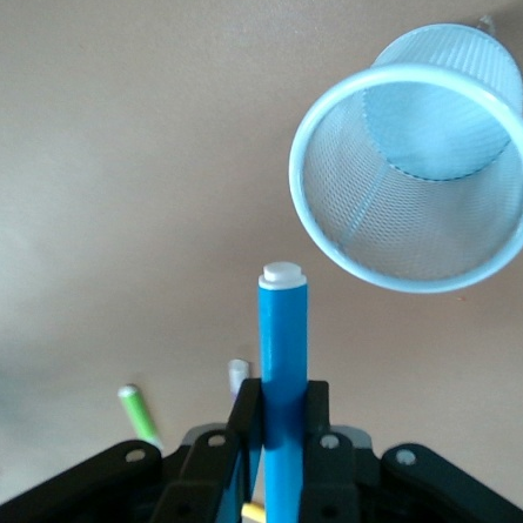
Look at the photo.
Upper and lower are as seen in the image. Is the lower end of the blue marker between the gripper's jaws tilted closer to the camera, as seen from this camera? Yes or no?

no

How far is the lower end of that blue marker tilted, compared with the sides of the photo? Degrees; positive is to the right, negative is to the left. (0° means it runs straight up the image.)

1

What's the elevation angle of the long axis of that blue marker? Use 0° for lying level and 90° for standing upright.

23°

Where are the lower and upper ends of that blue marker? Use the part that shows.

[284, 522] and [281, 262]

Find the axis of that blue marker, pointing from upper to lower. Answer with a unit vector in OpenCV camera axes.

[0.02, 0.97, 0.23]

